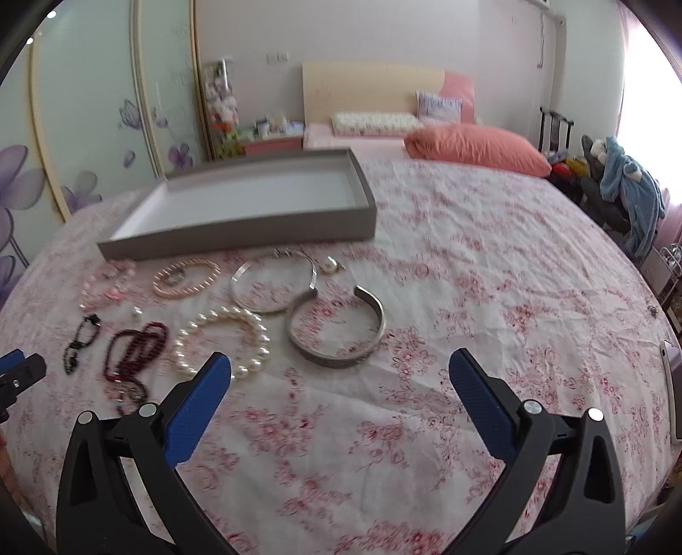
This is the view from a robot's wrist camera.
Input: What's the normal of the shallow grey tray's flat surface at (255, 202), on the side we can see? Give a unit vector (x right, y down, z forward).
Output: [-0.02, -0.74, -0.68]
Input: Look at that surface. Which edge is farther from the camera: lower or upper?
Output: The upper edge
